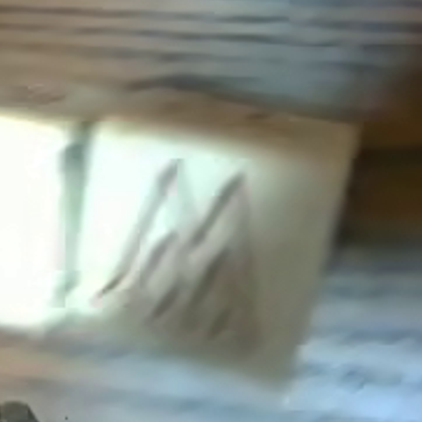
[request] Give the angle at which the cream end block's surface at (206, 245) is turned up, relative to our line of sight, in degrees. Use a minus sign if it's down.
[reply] -18
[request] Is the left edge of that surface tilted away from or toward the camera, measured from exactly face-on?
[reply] away
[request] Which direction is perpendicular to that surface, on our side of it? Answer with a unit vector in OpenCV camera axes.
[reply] x=-0.21, y=0.26, z=-0.94
